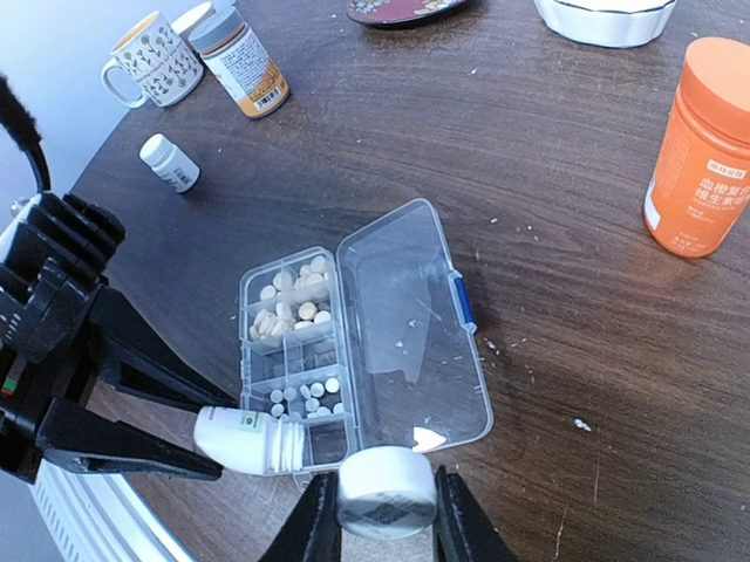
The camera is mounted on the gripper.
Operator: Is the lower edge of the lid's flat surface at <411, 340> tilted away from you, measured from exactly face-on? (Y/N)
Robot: N
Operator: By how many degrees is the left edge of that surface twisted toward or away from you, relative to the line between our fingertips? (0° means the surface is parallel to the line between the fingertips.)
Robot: 18° away.
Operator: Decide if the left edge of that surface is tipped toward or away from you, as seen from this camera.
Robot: Away.
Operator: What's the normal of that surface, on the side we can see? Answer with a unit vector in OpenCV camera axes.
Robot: x=-0.33, y=-0.42, z=-0.84
